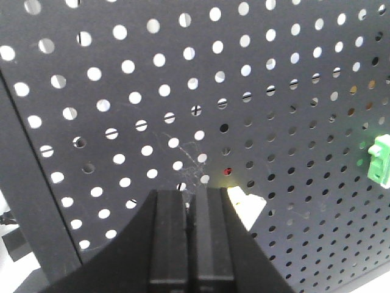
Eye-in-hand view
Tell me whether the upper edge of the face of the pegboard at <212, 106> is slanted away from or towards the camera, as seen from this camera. Towards the camera.
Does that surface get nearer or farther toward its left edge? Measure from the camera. Nearer.
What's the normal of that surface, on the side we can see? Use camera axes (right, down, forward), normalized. [0.34, 0.43, -0.84]
